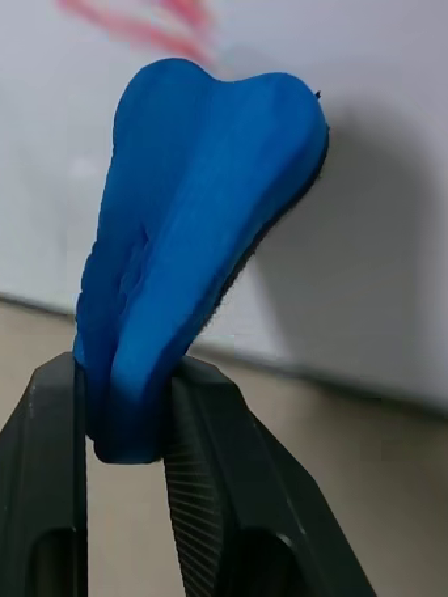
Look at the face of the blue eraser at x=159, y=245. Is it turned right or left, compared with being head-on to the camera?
Left.
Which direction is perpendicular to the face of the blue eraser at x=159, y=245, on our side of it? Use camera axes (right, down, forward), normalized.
x=-0.08, y=-0.05, z=-1.00
